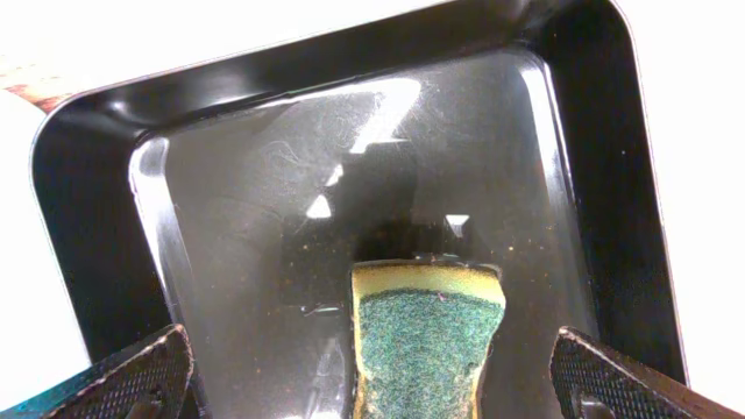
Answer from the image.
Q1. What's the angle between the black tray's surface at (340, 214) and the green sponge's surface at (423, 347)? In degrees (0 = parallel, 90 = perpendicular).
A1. 1°.

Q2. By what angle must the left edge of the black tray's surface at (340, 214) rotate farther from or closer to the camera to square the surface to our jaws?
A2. 0°.

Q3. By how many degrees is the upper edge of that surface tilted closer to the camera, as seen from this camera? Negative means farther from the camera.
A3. 7

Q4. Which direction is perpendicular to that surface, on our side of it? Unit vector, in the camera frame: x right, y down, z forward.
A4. [0.00, 0.11, -0.99]

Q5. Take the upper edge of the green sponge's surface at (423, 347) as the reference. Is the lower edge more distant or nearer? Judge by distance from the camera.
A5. More distant.

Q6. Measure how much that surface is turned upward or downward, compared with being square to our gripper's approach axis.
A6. 18° up.

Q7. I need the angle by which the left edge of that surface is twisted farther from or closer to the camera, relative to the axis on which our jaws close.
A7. 2° farther.

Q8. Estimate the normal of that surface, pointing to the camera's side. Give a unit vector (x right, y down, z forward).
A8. [-0.03, 0.11, -0.99]

